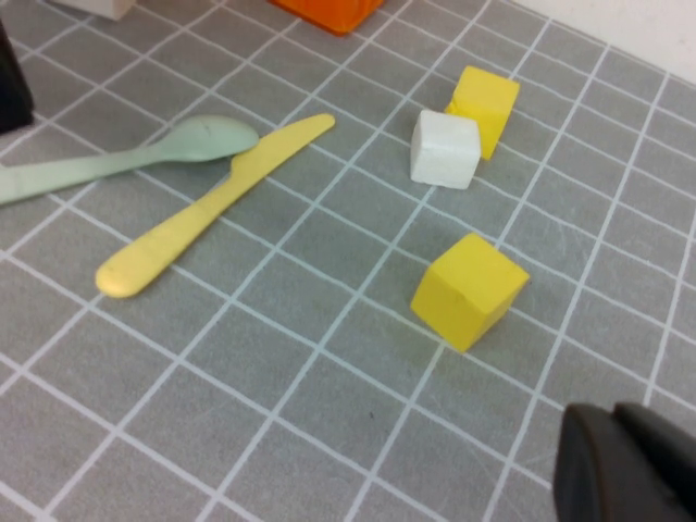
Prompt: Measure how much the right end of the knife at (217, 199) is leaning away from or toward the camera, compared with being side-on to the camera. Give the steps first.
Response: Ends: right (326, 107); left (104, 293)
Axis, left to right (right, down, forward): x=0.50, y=-0.58, z=0.64
Result: 37° away from the camera

